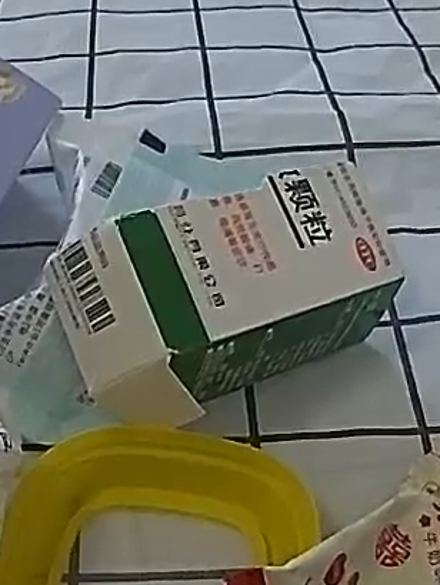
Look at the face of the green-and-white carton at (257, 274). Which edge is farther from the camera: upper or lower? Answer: Upper.
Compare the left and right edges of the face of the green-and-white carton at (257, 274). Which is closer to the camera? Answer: Left.
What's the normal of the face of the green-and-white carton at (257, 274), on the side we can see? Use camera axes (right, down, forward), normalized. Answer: x=0.43, y=-0.35, z=-0.83
